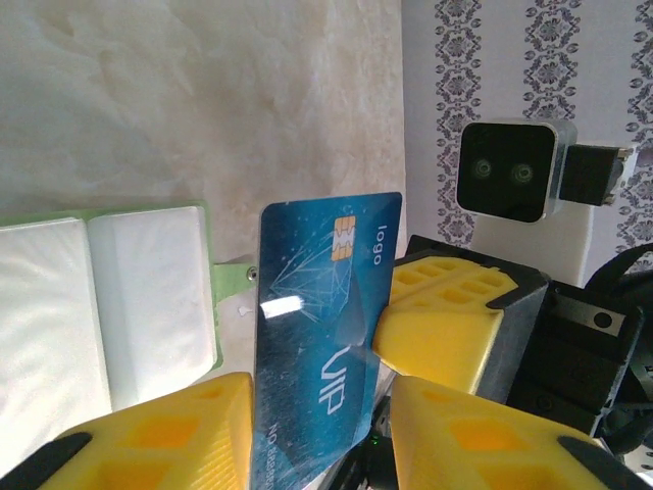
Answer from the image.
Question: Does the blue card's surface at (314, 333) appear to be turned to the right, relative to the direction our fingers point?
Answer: Yes

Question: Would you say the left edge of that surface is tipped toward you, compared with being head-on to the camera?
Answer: Yes

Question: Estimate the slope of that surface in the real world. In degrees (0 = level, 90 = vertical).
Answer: 21°

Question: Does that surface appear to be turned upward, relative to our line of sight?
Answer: No

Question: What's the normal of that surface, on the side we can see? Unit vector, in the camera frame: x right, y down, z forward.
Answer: x=0.72, y=0.24, z=-0.66

